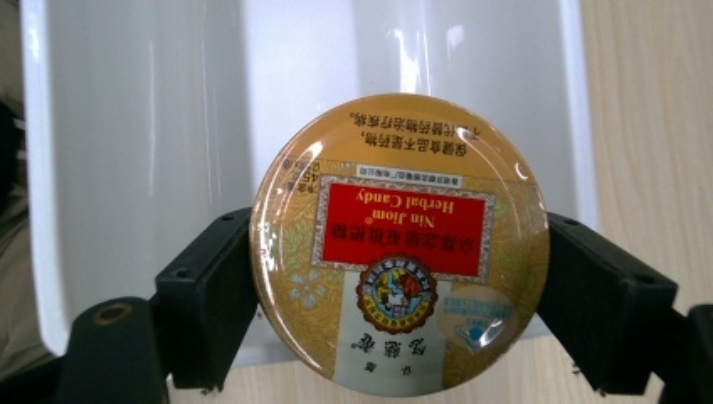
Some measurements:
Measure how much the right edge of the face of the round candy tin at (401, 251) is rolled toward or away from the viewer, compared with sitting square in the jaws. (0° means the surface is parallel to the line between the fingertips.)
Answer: 1° away from the viewer.
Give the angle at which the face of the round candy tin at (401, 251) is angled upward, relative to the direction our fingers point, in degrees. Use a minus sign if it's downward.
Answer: 19
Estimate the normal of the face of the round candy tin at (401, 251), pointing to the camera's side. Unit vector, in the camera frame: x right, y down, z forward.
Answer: x=0.03, y=-0.02, z=-1.00
